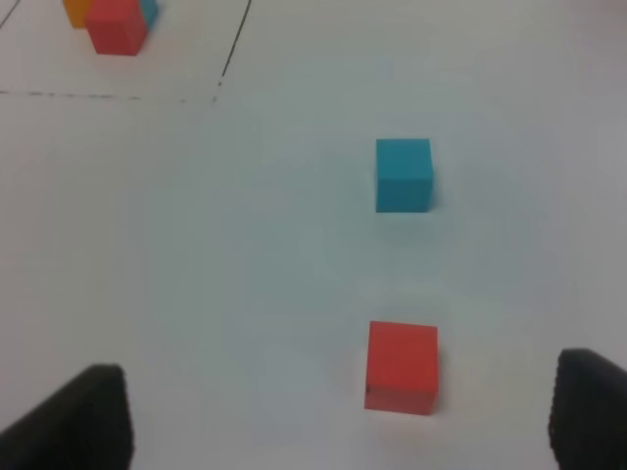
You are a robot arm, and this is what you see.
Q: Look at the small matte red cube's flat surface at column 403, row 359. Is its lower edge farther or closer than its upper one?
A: Closer
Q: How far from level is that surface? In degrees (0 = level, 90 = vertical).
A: 5°
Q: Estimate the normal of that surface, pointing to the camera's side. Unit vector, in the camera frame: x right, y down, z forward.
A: [-0.04, -0.56, -0.83]
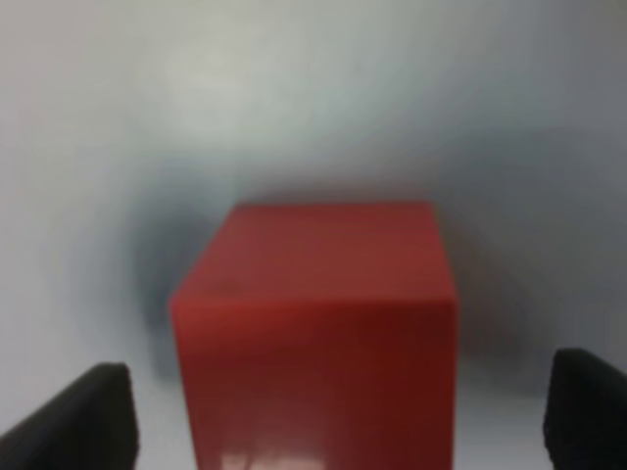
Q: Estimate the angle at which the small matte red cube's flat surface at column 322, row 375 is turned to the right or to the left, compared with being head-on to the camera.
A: 3° left
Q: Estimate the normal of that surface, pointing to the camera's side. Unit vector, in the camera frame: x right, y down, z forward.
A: [-0.06, 0.38, -0.92]
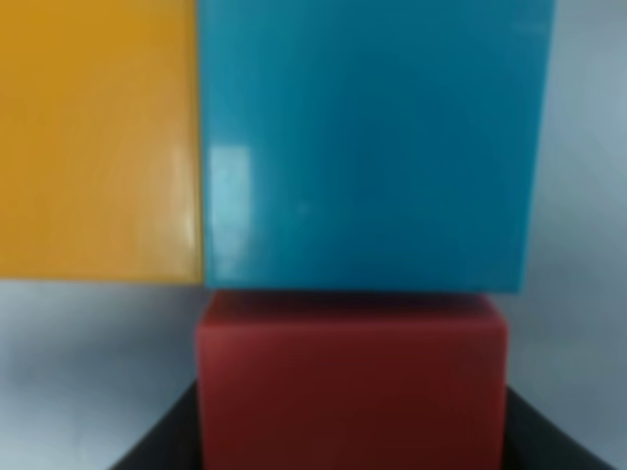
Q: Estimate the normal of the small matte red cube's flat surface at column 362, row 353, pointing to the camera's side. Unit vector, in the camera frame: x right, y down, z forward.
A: [0.03, 0.02, -1.00]
